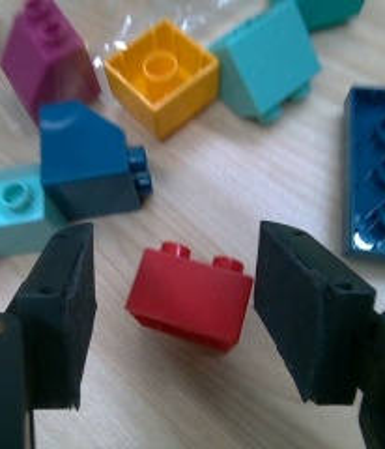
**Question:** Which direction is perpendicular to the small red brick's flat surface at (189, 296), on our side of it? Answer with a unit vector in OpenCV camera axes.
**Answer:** [-0.02, -0.40, -0.92]

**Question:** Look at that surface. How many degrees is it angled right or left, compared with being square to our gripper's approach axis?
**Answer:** Left by 11 deg.

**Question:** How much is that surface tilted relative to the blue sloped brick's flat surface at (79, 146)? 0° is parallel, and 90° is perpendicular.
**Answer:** 5 deg.

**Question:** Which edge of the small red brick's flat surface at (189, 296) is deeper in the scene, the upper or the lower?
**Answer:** The upper edge.

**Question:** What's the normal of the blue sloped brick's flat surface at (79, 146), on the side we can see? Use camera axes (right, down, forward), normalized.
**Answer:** [0.01, -0.32, -0.95]

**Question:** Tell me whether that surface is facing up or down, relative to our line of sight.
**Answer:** Up.

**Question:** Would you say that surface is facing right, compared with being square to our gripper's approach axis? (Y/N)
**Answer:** N

